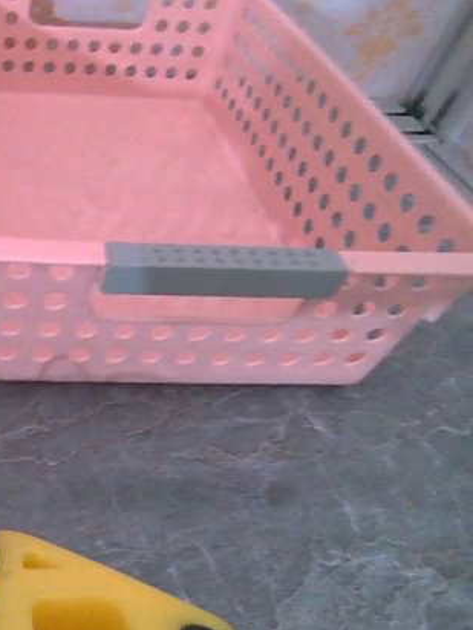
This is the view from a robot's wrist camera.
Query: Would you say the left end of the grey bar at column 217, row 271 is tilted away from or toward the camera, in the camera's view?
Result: toward
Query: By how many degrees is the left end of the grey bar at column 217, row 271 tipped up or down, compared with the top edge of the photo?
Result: 1° up
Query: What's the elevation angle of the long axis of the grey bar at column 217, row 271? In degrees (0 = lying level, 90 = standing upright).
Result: 0°
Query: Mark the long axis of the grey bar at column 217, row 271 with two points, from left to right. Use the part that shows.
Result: column 103, row 268 and column 346, row 274
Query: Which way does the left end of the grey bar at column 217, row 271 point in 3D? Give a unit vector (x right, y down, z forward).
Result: [-0.90, -0.02, -0.43]
